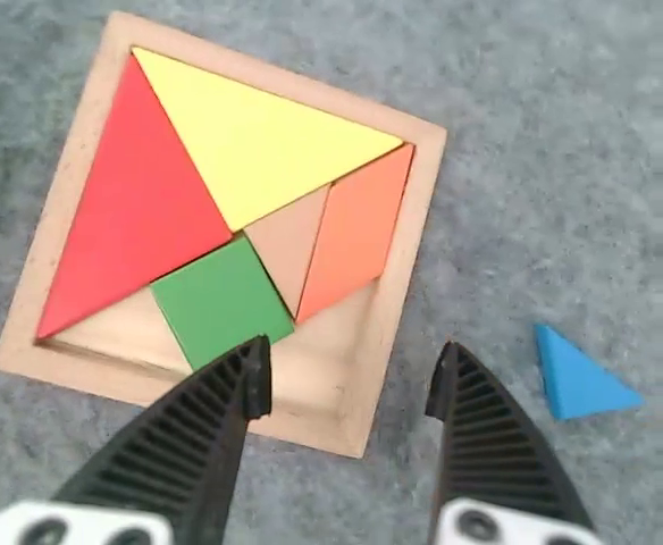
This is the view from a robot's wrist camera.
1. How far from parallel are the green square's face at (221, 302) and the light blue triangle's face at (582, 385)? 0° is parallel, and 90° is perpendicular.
3°
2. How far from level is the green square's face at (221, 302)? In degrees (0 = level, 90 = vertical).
4°
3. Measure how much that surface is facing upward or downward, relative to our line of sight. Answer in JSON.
{"direction": "up", "degrees": 3}
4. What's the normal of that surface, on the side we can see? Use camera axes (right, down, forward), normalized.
[0.16, -0.10, -0.98]
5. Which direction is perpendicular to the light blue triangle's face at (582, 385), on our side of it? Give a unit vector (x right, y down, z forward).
[0.21, -0.07, -0.97]
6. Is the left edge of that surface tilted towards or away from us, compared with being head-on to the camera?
Towards
